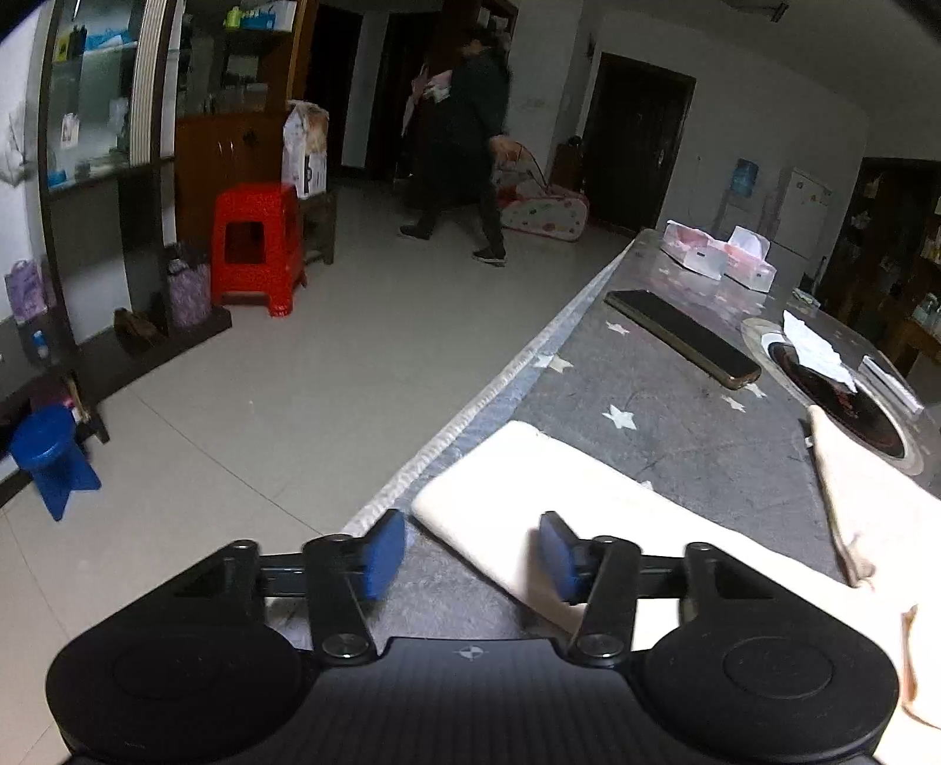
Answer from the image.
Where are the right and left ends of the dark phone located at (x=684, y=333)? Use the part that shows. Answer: (x=754, y=384) and (x=610, y=286)
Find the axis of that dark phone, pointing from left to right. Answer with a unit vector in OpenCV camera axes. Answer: (0.53, 0.55, -0.64)
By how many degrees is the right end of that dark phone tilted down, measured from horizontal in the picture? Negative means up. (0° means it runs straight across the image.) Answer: 34
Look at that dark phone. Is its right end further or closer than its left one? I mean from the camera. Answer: Closer.
